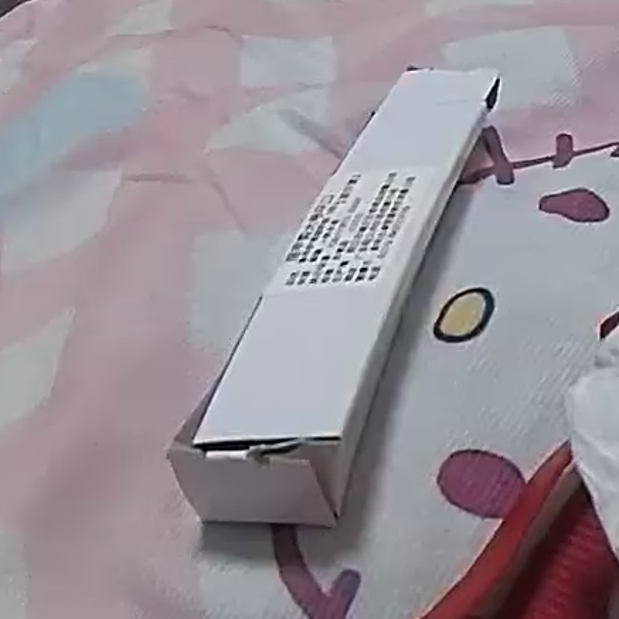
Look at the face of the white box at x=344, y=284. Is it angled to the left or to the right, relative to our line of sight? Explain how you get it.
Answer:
Normal (right, down, forward): [-0.25, -0.77, -0.59]
Result: left
